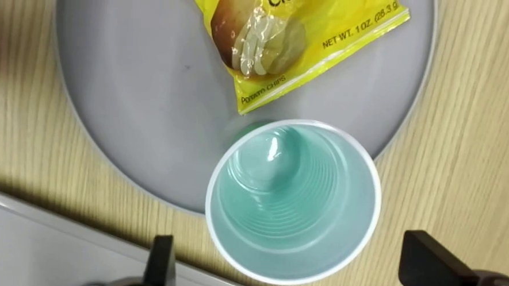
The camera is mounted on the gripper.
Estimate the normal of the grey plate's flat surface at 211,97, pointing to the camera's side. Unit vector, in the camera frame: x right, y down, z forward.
x=0.10, y=0.18, z=-0.98
